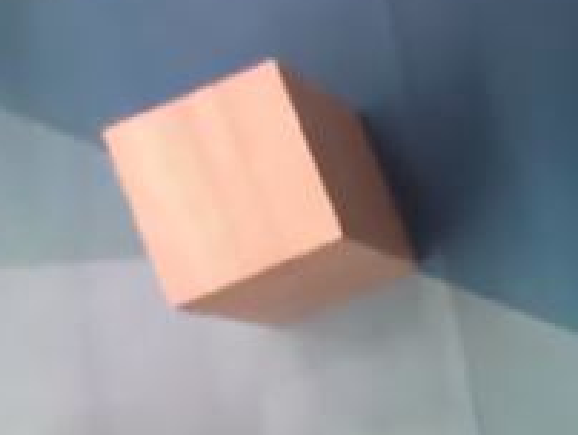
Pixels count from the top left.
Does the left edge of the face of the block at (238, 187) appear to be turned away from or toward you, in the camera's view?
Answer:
Away from me.
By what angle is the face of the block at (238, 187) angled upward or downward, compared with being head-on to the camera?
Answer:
12° upward.
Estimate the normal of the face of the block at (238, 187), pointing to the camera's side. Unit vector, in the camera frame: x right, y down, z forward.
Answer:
x=-0.44, y=-0.17, z=-0.88
